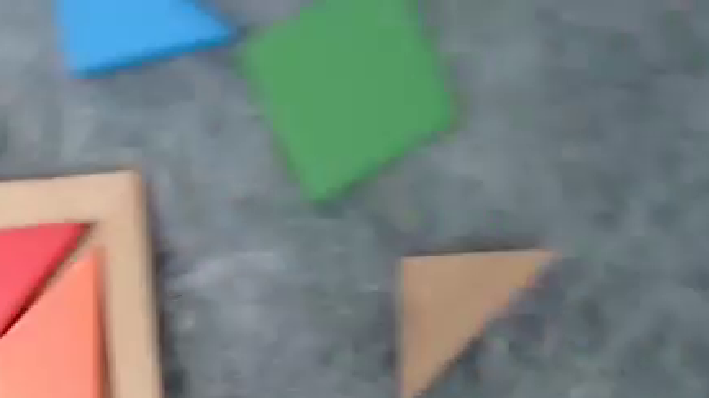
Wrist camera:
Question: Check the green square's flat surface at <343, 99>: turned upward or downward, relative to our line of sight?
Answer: Upward

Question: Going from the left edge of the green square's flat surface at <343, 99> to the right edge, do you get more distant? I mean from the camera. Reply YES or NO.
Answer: YES

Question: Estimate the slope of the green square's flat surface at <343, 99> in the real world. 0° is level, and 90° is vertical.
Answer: 1 degree

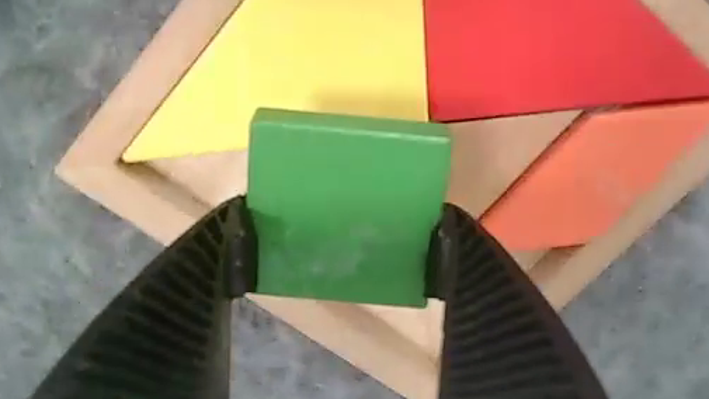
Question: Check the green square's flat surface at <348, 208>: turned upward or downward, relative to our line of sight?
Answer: Downward

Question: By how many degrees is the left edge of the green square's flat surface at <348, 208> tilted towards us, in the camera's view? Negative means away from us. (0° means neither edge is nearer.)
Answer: -1

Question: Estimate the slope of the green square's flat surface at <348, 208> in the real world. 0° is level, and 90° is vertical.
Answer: 9 degrees

